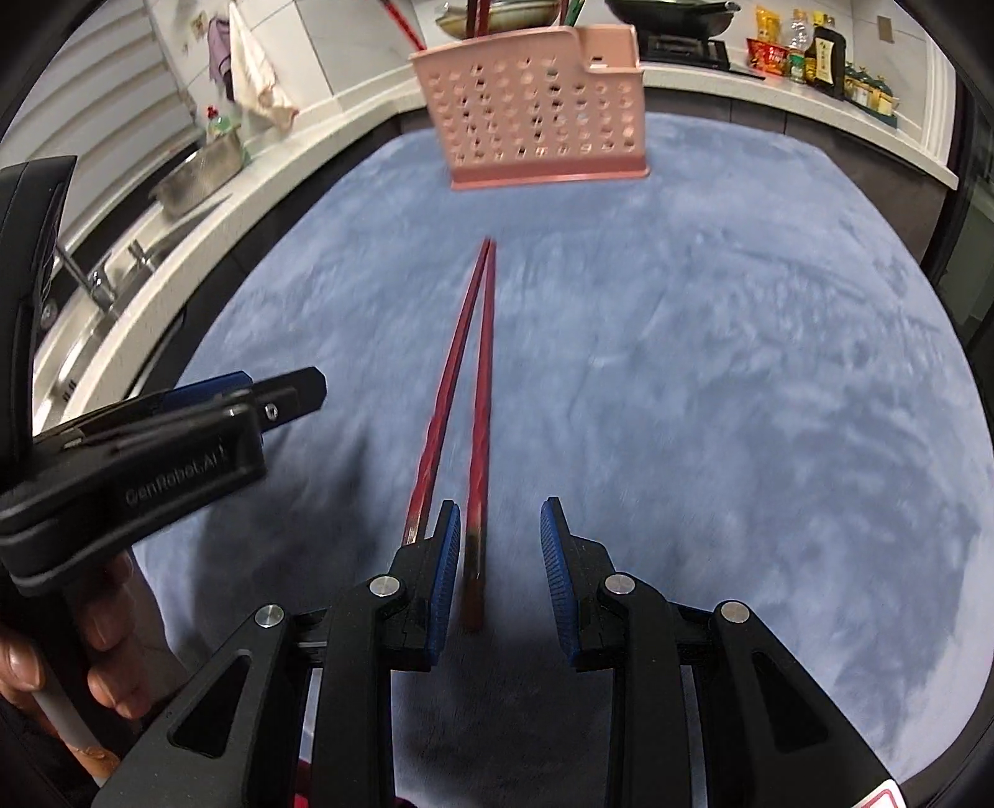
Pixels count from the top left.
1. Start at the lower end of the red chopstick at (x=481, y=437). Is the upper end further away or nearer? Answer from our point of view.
Further away
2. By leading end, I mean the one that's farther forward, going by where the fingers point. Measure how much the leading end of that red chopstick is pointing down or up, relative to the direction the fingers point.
44° up
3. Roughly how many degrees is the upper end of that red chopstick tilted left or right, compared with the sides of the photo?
3° right
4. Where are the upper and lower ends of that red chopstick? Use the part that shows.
(x=493, y=242) and (x=472, y=631)
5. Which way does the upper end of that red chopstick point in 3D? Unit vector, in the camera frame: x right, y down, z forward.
[0.03, -0.84, 0.55]
